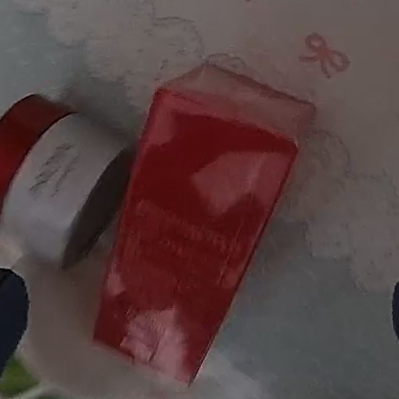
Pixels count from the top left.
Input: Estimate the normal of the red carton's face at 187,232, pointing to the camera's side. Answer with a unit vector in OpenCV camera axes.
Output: x=-0.23, y=0.42, z=-0.88
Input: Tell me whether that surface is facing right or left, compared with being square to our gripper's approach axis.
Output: Left
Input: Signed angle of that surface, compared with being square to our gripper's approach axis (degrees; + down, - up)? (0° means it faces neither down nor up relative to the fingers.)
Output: 3
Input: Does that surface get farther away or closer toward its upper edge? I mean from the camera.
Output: Closer
